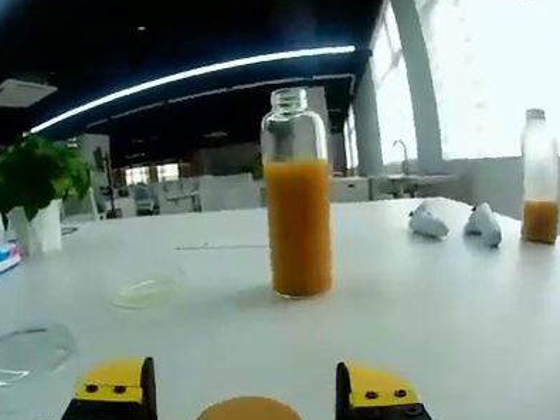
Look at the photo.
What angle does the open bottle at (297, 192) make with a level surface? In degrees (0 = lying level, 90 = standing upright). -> 89 degrees
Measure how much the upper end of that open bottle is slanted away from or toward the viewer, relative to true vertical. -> Away by 1 degree
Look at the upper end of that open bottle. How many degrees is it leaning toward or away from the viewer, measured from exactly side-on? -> Toward by 3 degrees
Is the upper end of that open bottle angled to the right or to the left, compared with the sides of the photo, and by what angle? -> Left by 5 degrees
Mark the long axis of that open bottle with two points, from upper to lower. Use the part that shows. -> (287, 88) and (304, 297)
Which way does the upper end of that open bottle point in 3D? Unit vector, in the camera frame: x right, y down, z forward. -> (-0.08, -0.99, -0.10)
